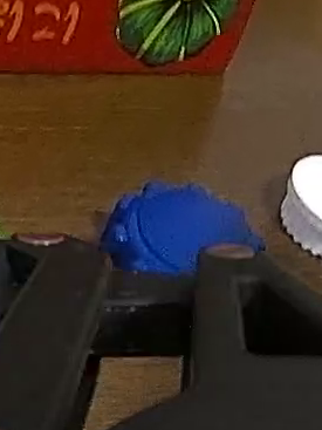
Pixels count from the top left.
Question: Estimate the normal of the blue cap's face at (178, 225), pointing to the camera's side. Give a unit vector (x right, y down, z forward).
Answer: x=0.34, y=-0.72, z=-0.60

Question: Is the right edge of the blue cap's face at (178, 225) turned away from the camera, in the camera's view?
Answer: yep

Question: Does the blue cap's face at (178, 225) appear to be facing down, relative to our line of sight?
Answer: nope

